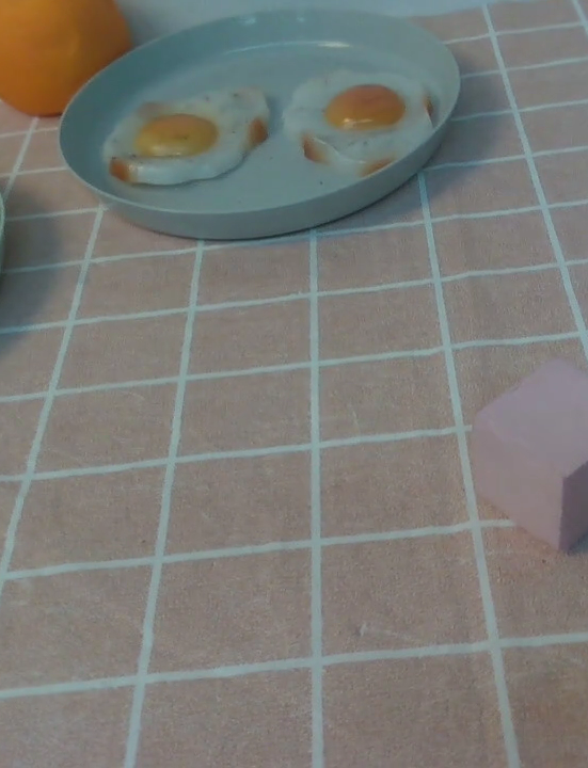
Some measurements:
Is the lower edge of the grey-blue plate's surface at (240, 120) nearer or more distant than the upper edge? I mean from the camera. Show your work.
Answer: Normal (right, down, forward): x=-0.14, y=-0.67, z=-0.73
Result: nearer
